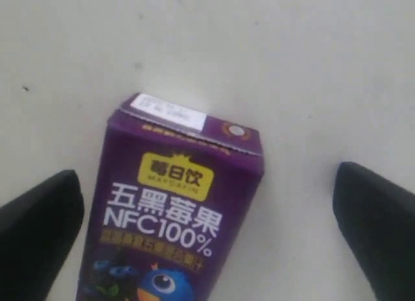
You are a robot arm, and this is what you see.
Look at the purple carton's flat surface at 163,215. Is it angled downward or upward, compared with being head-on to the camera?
downward
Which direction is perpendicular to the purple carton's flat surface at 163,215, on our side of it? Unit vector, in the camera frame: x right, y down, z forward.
x=-0.11, y=0.40, z=-0.91
